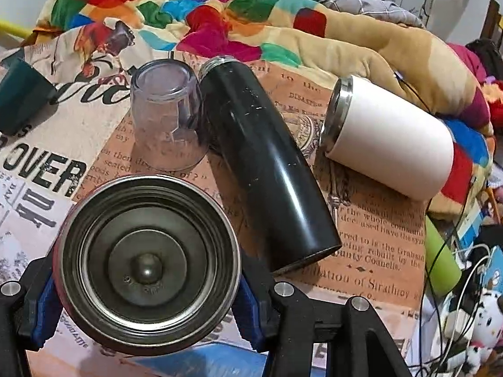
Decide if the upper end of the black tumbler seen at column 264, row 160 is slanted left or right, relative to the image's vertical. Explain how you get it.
Ends: upper column 209, row 60; lower column 306, row 265
Result: Left.
